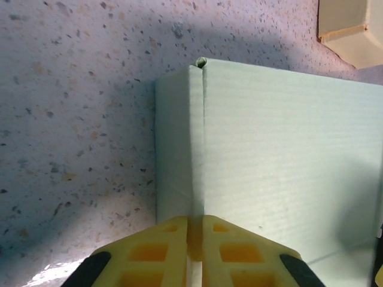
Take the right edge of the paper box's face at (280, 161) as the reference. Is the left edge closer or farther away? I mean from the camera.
closer
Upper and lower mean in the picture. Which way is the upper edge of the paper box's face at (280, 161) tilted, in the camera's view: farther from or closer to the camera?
closer to the camera
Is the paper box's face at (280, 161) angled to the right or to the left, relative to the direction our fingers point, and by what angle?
30° to the right
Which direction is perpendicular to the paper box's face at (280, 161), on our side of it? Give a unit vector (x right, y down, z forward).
[0.46, 0.11, -0.88]
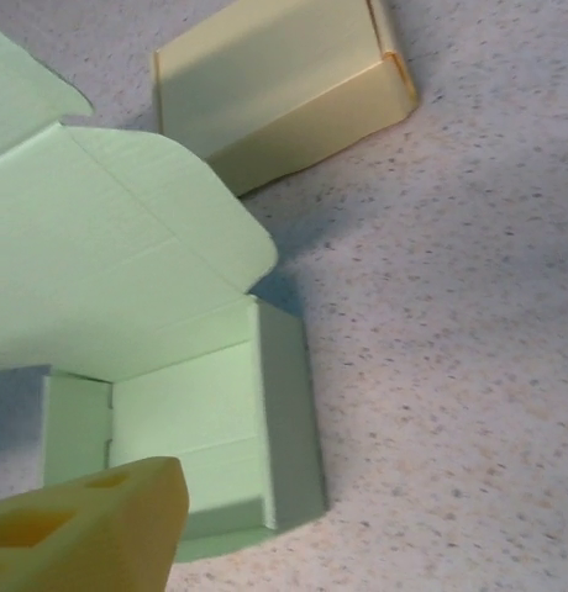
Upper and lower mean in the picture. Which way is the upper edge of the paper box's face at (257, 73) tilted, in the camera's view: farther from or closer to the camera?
farther from the camera
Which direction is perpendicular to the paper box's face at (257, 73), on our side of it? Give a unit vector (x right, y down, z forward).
[-0.56, -0.24, -0.79]
